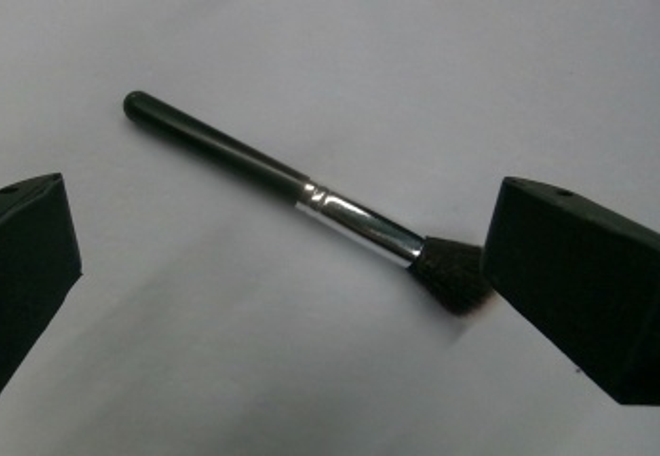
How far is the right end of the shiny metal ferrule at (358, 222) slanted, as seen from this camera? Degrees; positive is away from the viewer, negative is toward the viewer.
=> 6
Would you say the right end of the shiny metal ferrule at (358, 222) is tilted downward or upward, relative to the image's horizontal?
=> down
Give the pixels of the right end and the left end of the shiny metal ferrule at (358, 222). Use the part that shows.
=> (419, 254) and (301, 192)
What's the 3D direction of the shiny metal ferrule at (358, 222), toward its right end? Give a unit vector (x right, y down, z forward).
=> [0.88, 0.47, 0.04]
